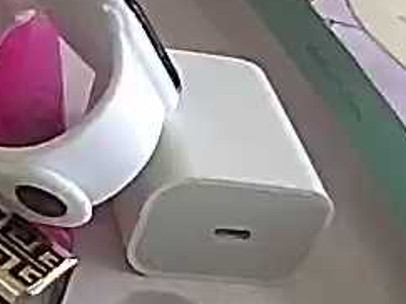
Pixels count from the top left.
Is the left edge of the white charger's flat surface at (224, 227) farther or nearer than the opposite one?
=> Nearer
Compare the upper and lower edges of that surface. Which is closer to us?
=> Upper
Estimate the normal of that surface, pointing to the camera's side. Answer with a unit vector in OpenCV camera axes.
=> [0.29, 0.64, -0.71]
